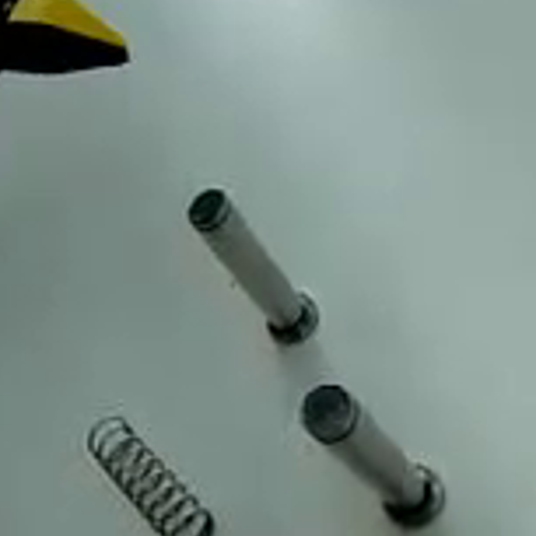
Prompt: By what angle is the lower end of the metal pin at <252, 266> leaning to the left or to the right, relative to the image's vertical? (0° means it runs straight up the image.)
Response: Right by 38 degrees.

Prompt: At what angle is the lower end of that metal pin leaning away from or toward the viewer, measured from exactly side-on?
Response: Away by 47 degrees.

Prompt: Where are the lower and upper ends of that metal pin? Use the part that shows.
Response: <308, 336> and <198, 196>

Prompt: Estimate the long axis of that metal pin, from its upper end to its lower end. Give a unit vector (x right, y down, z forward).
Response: x=0.42, y=0.54, z=0.73

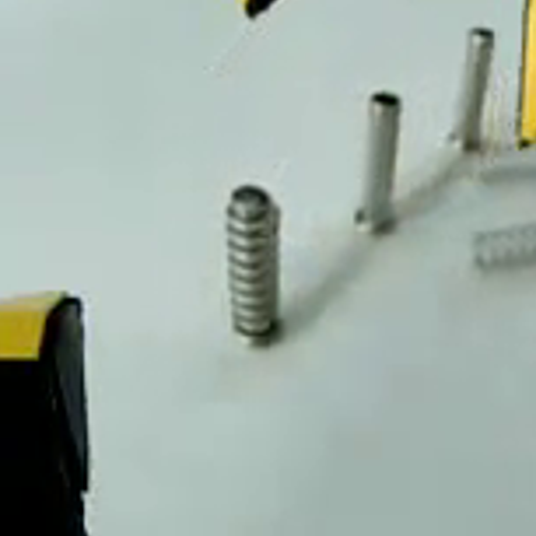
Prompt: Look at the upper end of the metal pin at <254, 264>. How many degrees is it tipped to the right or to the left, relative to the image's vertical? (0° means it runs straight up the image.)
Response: Left by 1 degree.

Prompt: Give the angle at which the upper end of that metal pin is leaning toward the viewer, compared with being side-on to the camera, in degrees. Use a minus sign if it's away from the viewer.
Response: 45

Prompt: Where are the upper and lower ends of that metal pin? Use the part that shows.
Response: <253, 187> and <257, 341>

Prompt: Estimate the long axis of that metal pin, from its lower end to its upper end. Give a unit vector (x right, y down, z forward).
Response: x=0.01, y=-0.71, z=-0.71

